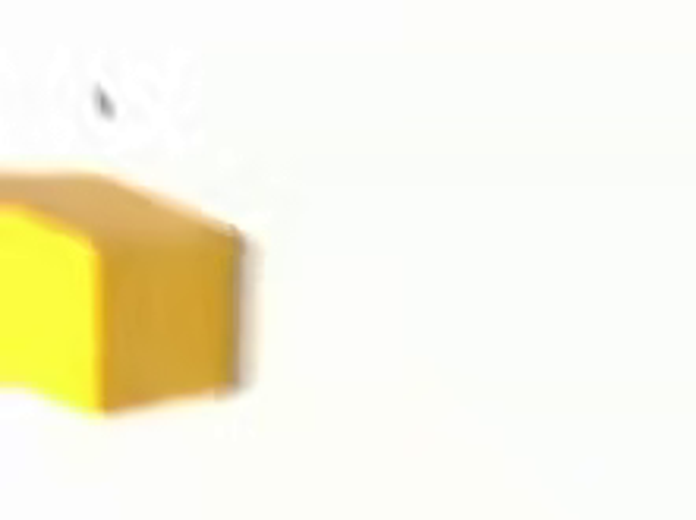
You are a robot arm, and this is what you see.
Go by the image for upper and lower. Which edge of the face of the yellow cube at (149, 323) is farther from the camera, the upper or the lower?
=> Lower
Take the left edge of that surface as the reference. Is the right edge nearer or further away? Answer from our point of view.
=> Further away
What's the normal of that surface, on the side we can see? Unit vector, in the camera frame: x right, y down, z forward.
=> x=0.78, y=0.27, z=-0.56
